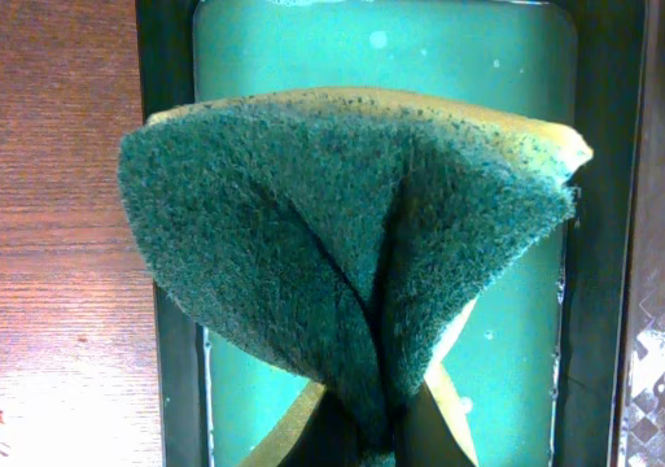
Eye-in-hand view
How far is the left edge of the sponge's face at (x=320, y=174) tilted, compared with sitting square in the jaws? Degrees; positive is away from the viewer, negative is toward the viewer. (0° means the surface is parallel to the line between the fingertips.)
2
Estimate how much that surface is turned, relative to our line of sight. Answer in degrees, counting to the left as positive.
10
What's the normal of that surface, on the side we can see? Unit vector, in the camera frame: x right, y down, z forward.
[-0.15, 0.26, -0.96]
